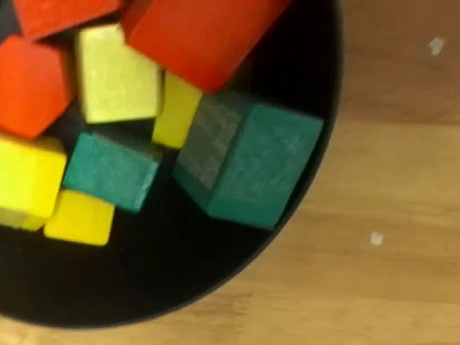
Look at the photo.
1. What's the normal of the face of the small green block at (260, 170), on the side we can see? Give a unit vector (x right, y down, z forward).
(0.25, 0.27, -0.93)
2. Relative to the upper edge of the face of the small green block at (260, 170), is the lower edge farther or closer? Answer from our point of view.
Farther
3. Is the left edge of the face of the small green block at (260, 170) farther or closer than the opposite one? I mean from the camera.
Closer
